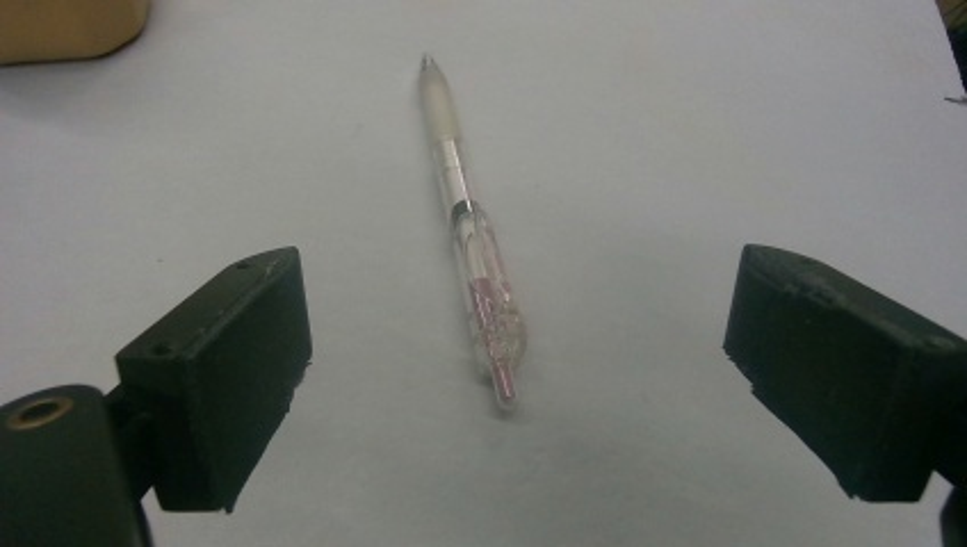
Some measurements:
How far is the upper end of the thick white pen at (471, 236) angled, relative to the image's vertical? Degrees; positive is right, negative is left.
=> -15
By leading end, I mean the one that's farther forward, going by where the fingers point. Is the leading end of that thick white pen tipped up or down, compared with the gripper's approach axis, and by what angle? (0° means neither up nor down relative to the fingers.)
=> Up by 40°.
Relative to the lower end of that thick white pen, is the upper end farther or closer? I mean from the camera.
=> Farther.
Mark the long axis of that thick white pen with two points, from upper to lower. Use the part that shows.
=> (423, 56) and (517, 407)
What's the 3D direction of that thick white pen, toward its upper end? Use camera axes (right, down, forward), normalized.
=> (-0.22, -0.83, 0.52)
